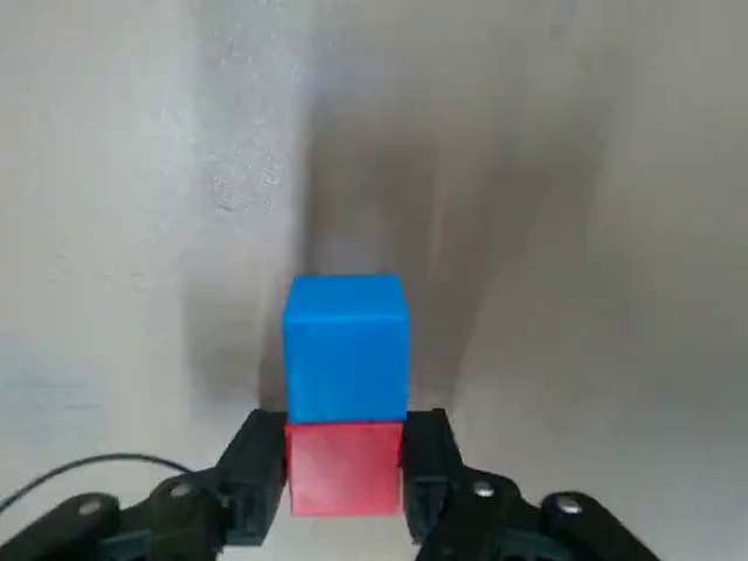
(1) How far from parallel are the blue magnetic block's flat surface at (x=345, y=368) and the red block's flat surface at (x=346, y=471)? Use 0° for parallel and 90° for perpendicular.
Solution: 1°
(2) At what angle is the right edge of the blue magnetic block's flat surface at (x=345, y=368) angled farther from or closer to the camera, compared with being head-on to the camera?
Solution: 0°
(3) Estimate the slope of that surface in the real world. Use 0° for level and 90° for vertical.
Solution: 3°
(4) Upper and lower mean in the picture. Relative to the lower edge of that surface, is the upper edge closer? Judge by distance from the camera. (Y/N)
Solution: Y
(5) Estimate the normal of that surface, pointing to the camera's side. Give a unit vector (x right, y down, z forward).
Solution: [0.06, 0.27, -0.96]
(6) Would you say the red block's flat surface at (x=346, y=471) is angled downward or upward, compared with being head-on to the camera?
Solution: downward
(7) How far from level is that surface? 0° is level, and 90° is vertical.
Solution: 4°
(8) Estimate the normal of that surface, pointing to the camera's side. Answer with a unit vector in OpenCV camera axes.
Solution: [0.06, 0.25, -0.97]
